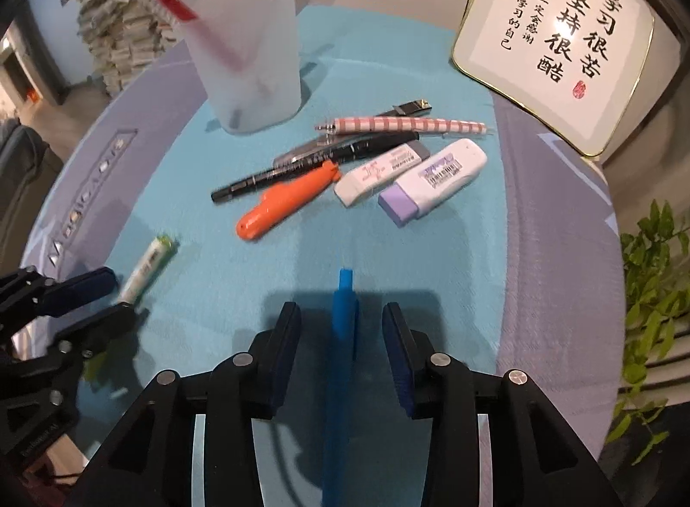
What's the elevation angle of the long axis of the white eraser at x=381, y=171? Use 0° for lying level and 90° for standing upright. 3°
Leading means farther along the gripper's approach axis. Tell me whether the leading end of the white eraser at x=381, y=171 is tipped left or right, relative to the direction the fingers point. right
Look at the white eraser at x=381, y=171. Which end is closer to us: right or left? left
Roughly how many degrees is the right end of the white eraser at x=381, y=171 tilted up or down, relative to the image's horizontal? up by 31°
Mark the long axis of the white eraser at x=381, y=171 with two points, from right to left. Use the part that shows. x=424, y=145 and x=338, y=198
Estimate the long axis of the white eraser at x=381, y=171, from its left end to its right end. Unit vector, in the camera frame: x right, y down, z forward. x=0.80, y=-0.57, z=0.18
